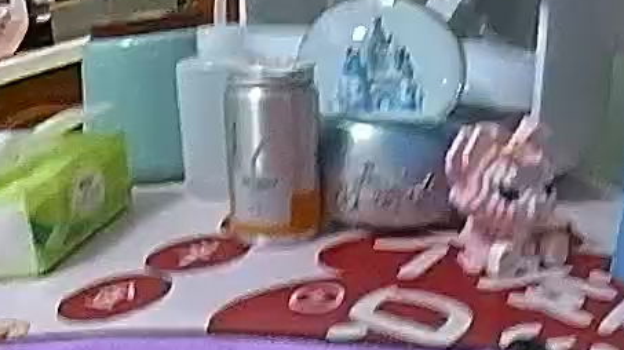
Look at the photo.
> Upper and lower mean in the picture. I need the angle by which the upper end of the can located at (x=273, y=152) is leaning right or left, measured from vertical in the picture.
3 degrees left
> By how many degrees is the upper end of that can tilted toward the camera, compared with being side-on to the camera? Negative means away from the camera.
8
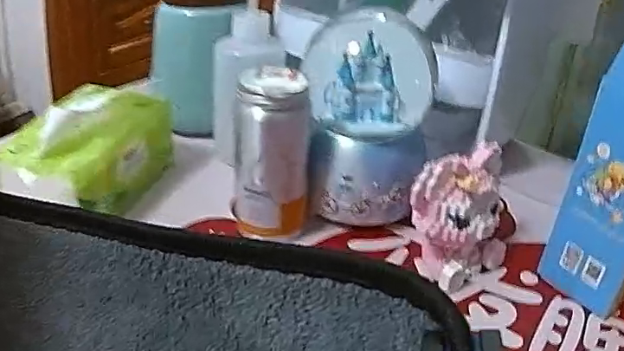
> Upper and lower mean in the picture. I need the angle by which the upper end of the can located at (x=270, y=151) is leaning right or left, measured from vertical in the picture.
1 degree right
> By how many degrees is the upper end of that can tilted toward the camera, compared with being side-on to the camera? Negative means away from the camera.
22
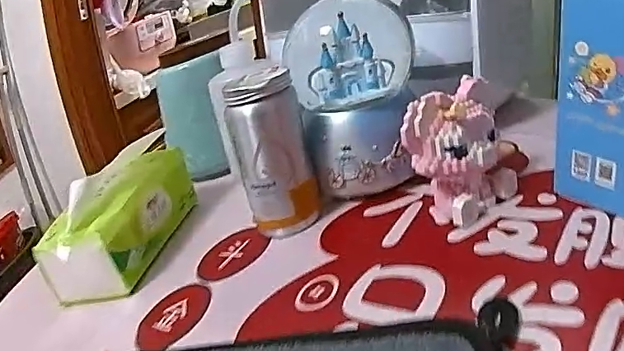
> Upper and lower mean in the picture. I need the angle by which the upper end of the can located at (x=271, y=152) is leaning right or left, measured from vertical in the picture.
12 degrees left
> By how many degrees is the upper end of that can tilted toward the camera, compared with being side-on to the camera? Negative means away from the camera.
13
